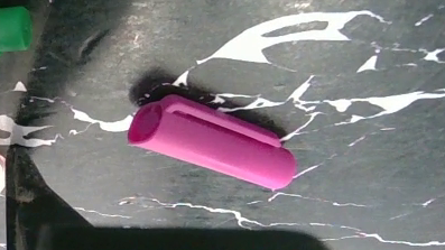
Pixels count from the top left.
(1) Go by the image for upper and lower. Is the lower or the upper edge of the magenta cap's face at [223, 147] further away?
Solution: lower
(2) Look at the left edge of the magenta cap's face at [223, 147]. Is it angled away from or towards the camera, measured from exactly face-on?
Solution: towards
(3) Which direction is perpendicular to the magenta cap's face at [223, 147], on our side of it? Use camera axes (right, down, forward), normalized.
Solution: (0.50, 0.29, -0.82)
